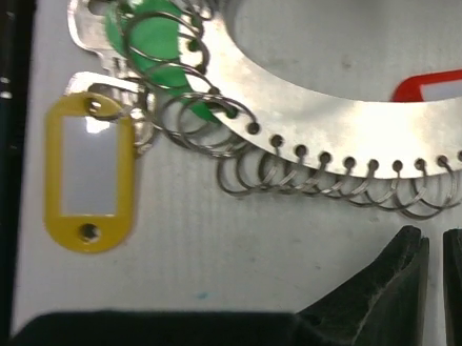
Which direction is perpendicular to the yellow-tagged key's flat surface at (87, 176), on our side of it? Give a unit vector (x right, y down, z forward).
(-0.16, -0.03, -0.99)
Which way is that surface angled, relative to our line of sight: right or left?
left
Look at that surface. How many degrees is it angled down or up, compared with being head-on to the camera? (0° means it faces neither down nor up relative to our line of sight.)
up by 2 deg
